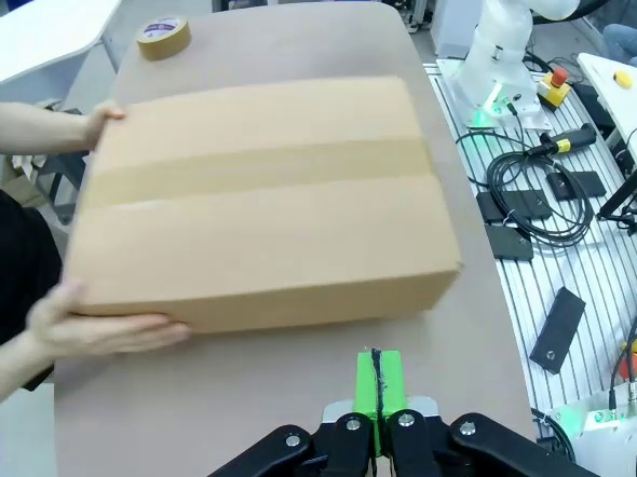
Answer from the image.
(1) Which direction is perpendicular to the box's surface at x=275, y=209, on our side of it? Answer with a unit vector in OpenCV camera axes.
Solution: x=-0.03, y=-0.44, z=-0.90
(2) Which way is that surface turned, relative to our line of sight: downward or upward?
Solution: Upward
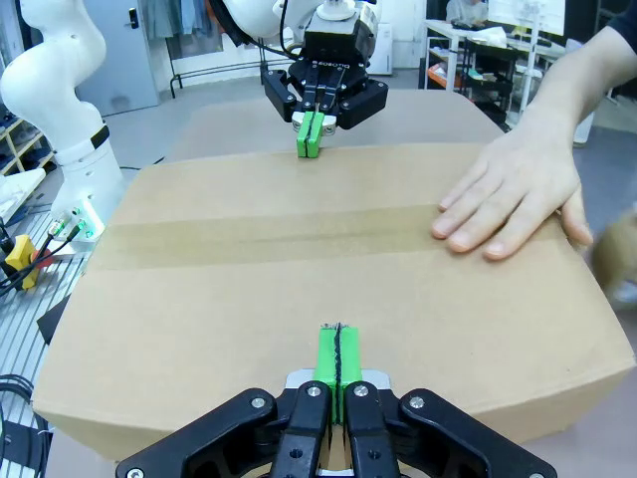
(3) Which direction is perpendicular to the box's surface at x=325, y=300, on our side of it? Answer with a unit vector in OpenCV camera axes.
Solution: x=-0.08, y=-0.77, z=-0.63
